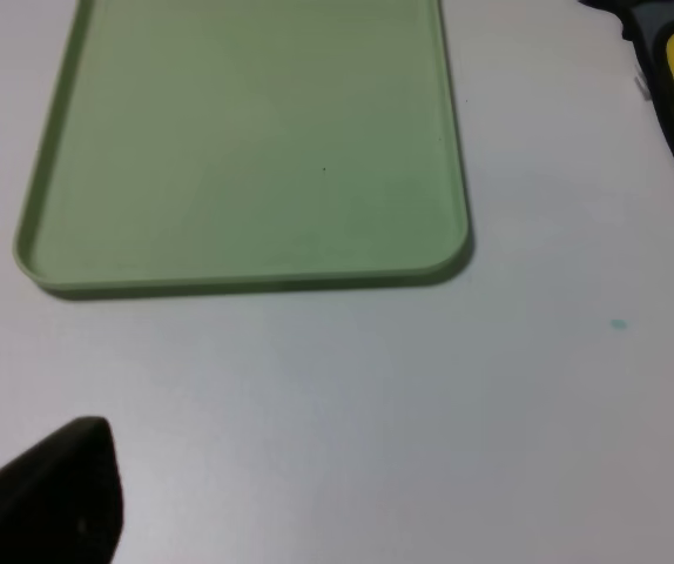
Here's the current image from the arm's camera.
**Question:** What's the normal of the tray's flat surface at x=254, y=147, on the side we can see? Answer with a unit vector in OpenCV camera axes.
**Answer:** [-0.07, -0.51, -0.86]

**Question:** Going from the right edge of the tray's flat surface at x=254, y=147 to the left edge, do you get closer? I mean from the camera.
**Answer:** no

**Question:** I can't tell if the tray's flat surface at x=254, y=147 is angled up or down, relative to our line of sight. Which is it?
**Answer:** up

